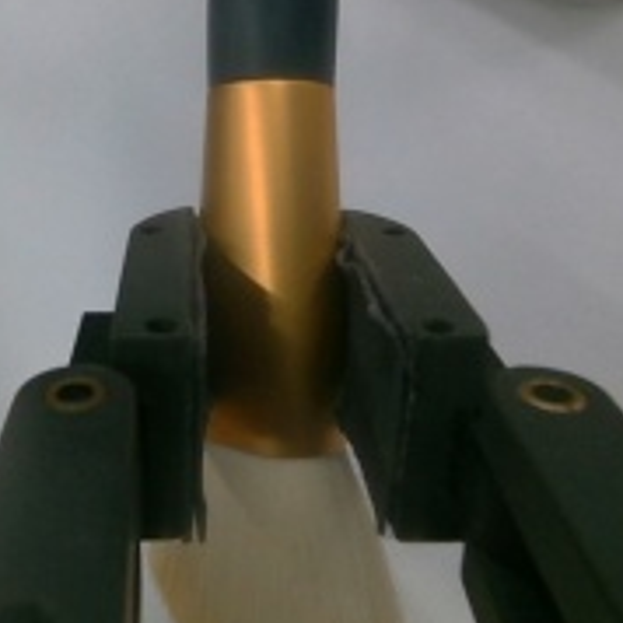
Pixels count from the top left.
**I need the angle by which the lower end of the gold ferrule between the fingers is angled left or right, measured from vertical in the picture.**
right by 2°

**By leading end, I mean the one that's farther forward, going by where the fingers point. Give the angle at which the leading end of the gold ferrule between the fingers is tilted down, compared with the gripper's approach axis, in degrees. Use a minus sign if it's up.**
-73

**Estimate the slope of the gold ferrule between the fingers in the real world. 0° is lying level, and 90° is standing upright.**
35°

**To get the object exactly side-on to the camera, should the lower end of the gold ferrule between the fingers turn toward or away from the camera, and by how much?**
turn it toward the camera by 5°

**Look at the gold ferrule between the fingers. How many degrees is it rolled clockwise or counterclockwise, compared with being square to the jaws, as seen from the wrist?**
counterclockwise by 3°

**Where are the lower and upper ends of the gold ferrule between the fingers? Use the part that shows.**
x=280, y=456 and x=265, y=81

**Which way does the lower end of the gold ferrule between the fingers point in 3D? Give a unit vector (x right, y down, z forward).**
x=0.03, y=0.99, z=0.14

